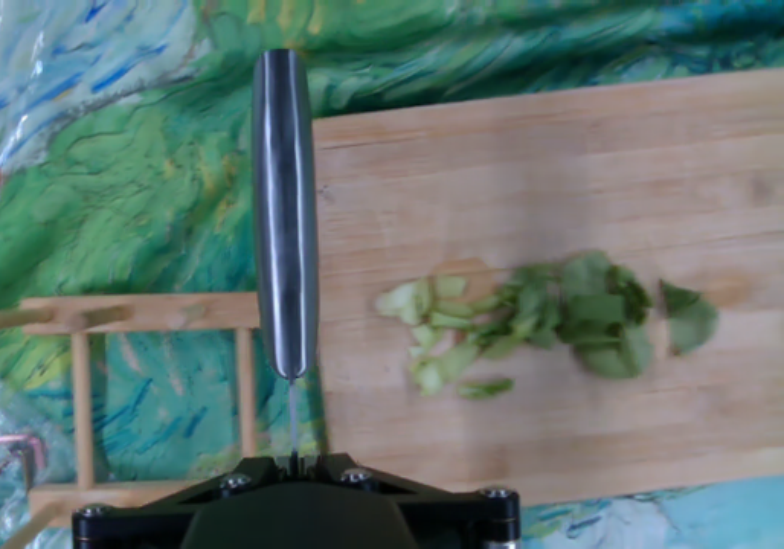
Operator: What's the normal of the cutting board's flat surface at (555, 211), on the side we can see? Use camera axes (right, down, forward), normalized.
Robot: [0.16, 0.01, -0.99]
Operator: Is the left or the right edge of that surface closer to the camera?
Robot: the left edge
